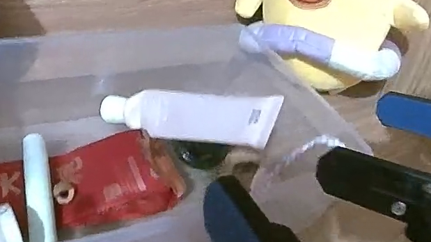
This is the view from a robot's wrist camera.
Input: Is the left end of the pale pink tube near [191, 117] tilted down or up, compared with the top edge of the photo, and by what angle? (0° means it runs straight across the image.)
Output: 7° up
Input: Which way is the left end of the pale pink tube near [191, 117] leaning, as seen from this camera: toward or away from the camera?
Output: away
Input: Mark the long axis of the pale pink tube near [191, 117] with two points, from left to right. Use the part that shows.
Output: [100, 106] and [281, 127]
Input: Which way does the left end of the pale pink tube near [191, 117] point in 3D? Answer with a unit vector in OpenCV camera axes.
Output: (-0.79, -0.10, 0.61)
